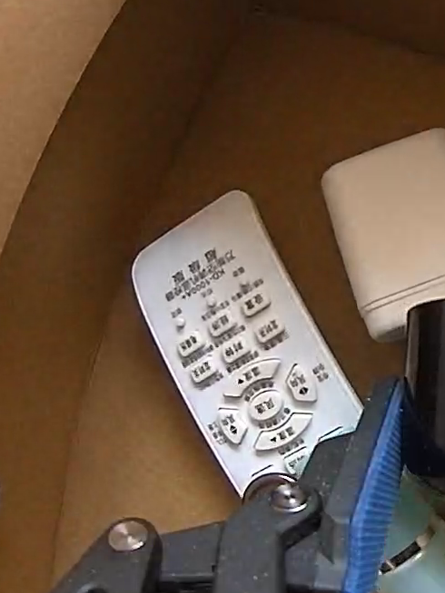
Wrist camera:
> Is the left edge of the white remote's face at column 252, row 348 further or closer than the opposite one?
Further
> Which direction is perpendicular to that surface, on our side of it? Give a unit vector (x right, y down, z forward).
x=-0.40, y=-0.06, z=-0.92
